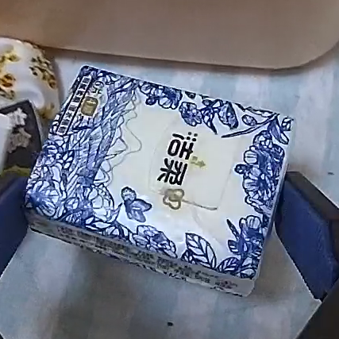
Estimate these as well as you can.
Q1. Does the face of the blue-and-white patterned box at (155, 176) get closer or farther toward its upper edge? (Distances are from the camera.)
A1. farther

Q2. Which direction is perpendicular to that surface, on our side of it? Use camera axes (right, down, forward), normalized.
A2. x=-0.05, y=-0.37, z=-0.93

